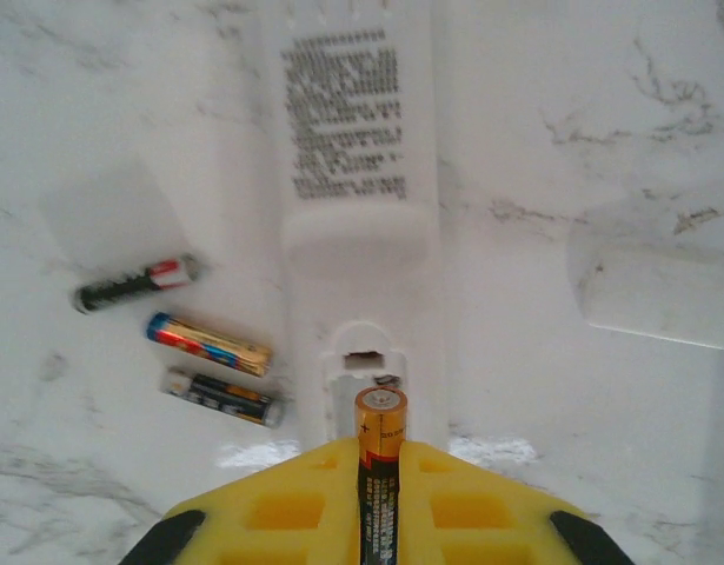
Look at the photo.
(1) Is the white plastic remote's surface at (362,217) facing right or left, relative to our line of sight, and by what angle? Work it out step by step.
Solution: Normal (right, down, forward): [-0.14, 0.16, -0.98]
Result: Left by 8 deg.
